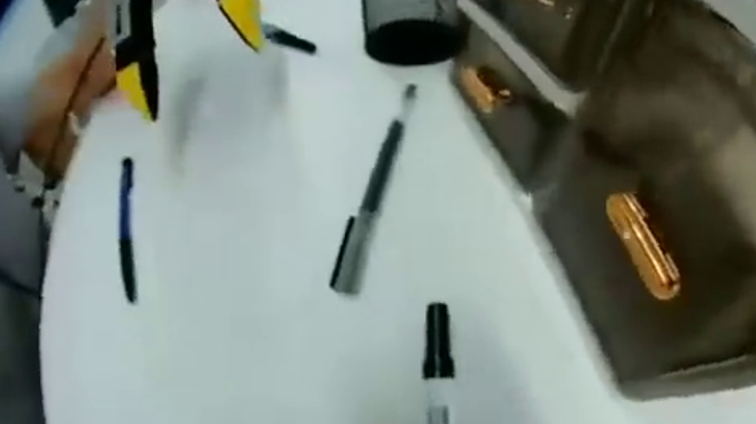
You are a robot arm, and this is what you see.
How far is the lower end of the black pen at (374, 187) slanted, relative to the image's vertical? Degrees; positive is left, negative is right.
20
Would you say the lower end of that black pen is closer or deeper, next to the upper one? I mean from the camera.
Closer
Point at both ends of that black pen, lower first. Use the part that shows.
(341, 293) and (416, 85)
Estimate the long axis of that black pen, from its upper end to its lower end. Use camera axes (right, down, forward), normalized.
(-0.26, 0.83, -0.48)
